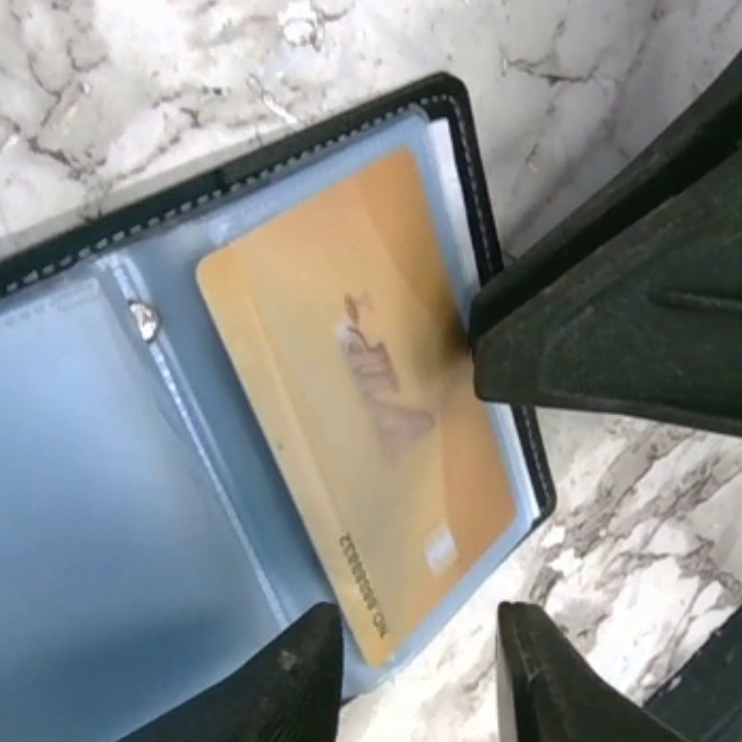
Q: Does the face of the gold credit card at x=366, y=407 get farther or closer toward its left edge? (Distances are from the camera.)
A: closer
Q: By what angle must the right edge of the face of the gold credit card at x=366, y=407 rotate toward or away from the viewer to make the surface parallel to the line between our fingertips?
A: turn it 48° toward the viewer
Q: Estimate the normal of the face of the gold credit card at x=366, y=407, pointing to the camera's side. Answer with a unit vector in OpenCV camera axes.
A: [0.69, 0.04, -0.73]
